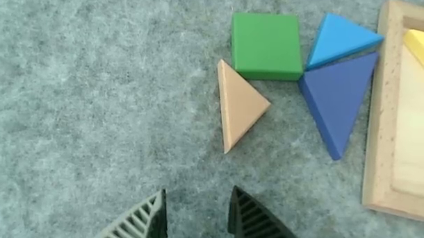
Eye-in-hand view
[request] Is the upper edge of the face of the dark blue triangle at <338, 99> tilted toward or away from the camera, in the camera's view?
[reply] away
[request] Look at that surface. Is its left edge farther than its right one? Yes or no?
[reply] no
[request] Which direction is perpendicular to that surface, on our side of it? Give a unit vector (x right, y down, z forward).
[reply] (0.12, -0.36, -0.93)
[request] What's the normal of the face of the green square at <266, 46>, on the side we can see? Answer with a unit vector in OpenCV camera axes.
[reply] (0.10, -0.36, -0.93)
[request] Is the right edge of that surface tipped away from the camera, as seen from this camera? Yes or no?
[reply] yes
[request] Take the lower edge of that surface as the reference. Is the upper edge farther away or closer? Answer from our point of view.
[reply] farther away
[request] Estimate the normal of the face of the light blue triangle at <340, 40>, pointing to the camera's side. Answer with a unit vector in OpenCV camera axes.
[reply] (0.12, -0.33, -0.94)
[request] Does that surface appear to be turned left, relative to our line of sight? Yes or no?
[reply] no
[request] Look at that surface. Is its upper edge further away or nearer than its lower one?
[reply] further away
